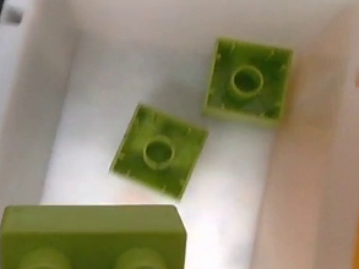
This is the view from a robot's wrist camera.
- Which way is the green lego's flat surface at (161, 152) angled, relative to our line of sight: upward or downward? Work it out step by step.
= Normal (right, down, forward): [0.09, -0.21, -0.97]
Result: up
